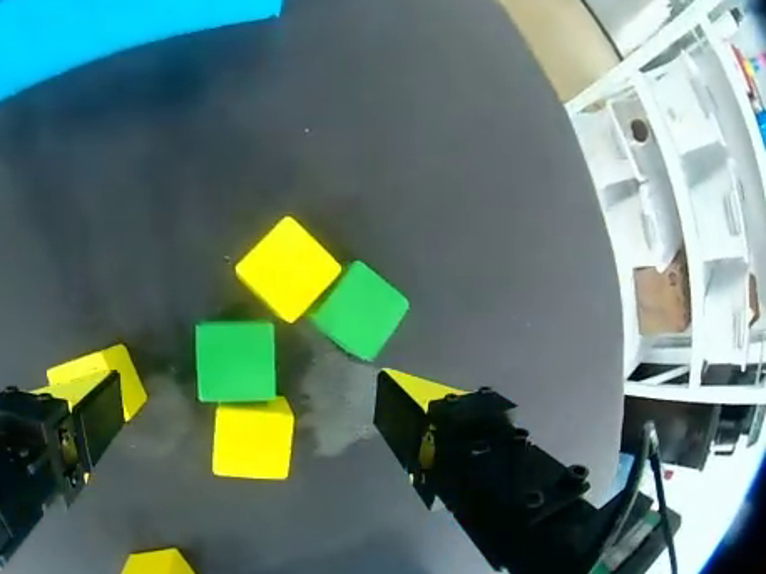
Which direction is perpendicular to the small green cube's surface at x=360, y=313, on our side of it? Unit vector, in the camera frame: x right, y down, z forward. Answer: (0.35, 0.00, -0.94)
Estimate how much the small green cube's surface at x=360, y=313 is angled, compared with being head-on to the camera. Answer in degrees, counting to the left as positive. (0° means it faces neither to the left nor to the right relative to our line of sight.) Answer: -17
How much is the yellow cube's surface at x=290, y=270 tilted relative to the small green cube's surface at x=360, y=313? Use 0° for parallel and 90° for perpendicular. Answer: 4°
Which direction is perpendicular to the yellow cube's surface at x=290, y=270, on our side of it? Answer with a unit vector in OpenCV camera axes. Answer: (0.35, 0.06, -0.94)
